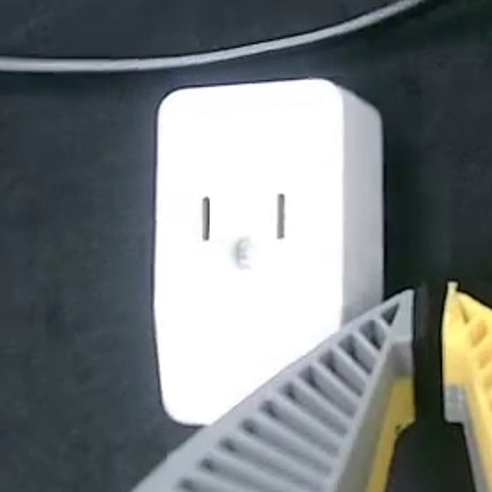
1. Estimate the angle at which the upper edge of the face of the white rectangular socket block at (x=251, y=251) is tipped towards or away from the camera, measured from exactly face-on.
4° away from the camera
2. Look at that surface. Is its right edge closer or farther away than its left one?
Closer
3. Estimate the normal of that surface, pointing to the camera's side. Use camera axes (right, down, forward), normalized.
(-0.30, -0.07, -0.95)
